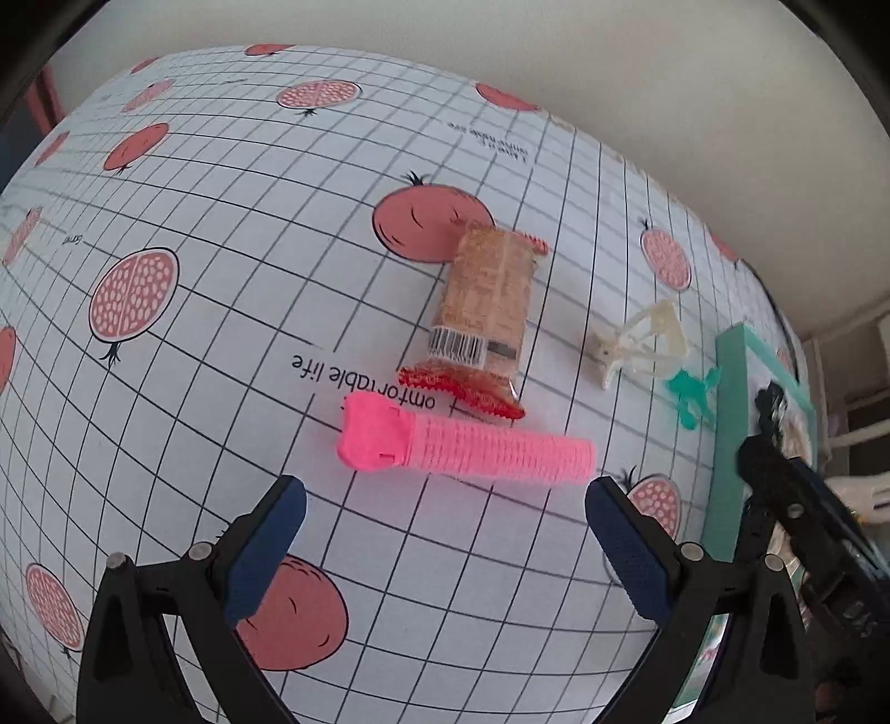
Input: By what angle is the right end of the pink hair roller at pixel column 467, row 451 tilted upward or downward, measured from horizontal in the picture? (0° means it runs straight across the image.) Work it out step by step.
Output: Ends: right column 596, row 466; left column 339, row 429
Result: downward by 8°
